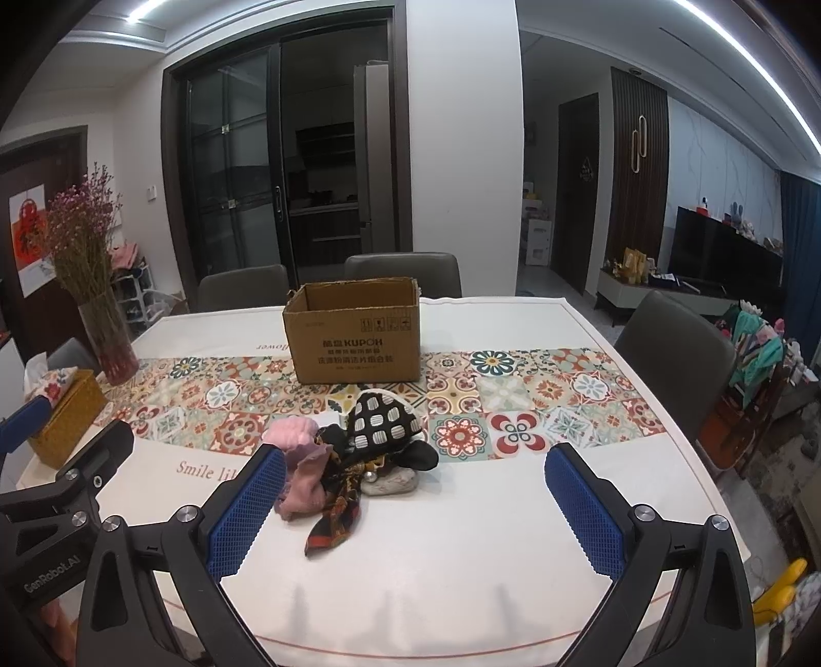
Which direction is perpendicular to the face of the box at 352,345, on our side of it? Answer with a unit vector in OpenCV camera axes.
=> [0.01, 0.49, -0.87]
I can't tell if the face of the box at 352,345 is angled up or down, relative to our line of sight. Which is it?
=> down
